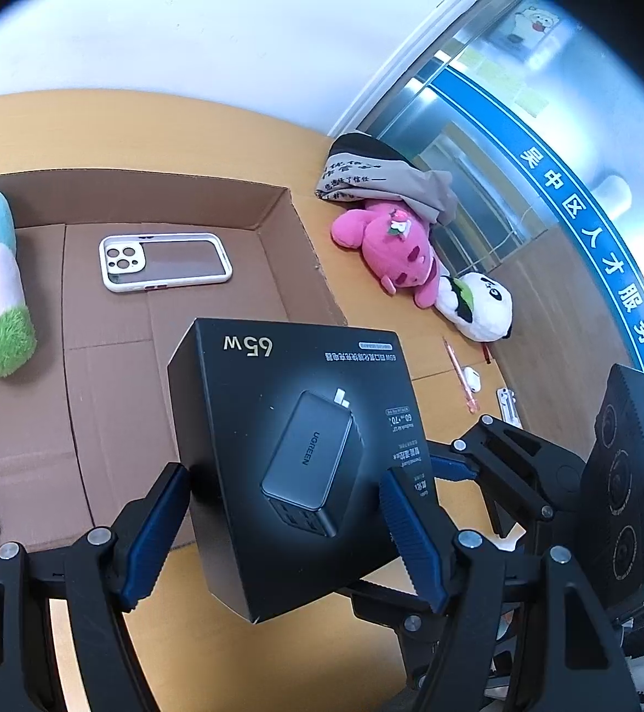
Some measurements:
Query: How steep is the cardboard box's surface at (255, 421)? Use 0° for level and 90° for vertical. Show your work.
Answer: Normal (right, down, forward): [0.54, -0.29, -0.79]
Up: [0.57, -0.43, -0.70]
Result: 9 degrees
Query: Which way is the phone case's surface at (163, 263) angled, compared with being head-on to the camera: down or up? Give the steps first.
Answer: Normal (right, down, forward): [0.57, -0.42, -0.70]
Result: up
